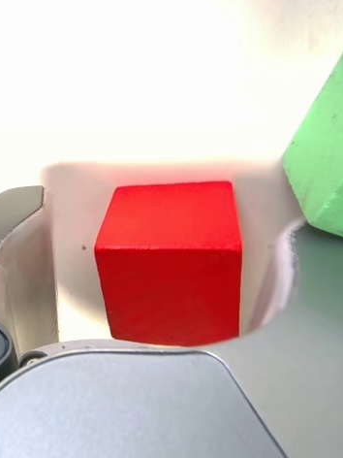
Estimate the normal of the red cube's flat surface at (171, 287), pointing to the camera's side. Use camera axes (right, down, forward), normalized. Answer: (-0.03, 0.56, -0.83)
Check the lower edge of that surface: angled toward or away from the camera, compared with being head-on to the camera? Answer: Away.
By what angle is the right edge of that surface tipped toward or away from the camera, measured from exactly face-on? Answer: 4 deg toward.
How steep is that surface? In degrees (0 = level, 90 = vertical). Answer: 2 deg.
